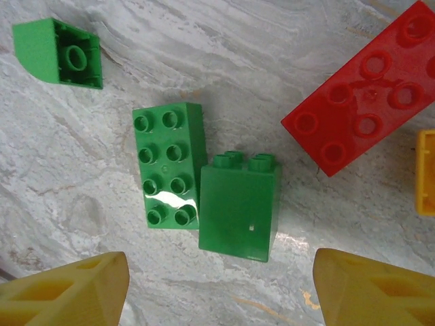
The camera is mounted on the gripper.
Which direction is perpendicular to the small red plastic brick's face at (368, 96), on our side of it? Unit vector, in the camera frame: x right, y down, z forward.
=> (-0.32, 0.15, -0.94)
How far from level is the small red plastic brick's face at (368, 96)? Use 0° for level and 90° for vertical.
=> 1 degree.
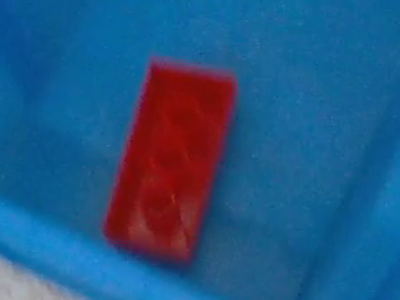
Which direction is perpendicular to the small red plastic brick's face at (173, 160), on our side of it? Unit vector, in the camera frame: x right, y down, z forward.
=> (-0.06, -0.35, -0.93)
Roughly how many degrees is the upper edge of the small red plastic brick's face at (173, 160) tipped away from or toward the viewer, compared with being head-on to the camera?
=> Away from the viewer by 20 degrees.
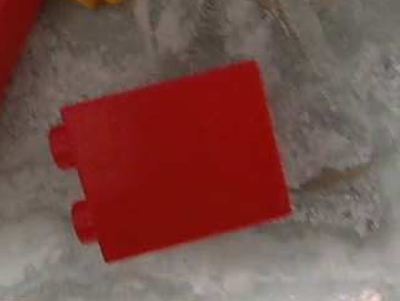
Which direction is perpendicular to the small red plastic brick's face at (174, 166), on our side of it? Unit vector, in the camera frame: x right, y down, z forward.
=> (0.02, 0.12, -0.99)
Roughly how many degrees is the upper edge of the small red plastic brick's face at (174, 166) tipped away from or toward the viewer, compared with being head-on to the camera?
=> Toward the viewer by 9 degrees.
